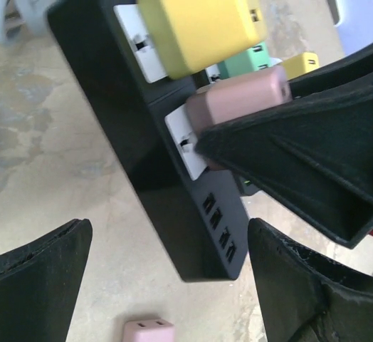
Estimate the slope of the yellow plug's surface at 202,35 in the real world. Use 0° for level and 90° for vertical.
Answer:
60°
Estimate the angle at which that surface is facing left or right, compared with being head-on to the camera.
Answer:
Left by 13°
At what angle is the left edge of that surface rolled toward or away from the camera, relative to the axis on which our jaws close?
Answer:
Away from the camera by 17°
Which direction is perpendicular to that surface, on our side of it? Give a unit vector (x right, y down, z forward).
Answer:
x=-0.28, y=0.45, z=-0.85
